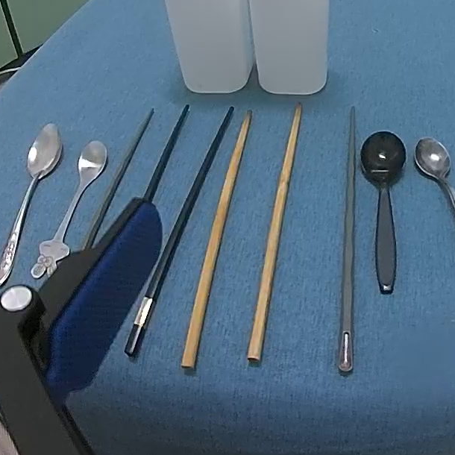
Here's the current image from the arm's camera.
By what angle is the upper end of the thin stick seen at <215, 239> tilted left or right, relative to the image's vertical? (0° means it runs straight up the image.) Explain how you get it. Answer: Ends: upper <249, 110>; lower <186, 368>
Result: Right by 14°.
